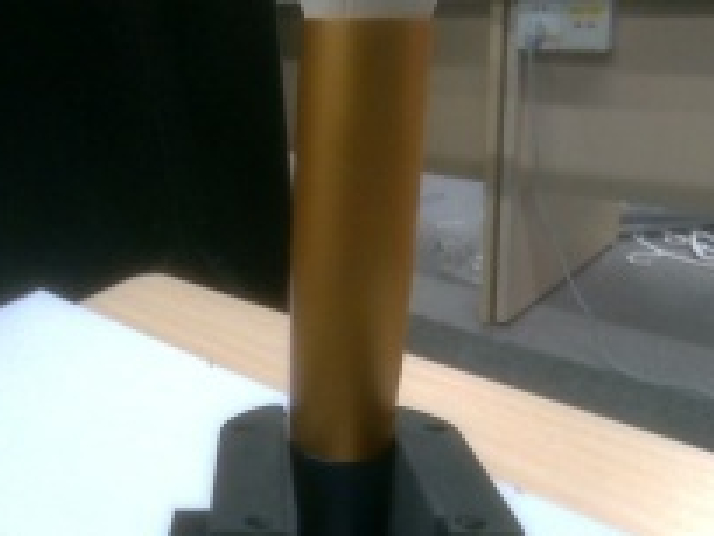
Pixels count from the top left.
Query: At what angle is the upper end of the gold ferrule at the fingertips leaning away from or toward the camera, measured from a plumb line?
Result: 11° away
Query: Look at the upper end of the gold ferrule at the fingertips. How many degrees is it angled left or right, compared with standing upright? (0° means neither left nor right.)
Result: 4° right
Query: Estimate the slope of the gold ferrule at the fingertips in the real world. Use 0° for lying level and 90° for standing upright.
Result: 78°
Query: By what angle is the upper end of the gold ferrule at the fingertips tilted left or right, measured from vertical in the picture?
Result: 3° right
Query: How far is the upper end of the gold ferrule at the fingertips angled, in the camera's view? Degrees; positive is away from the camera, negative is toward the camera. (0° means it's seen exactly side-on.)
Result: -12
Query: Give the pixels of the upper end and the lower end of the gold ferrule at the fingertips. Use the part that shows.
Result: <366, 18> and <344, 461>
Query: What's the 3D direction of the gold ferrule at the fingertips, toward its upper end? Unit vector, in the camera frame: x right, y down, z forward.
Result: x=0.04, y=-0.98, z=-0.21
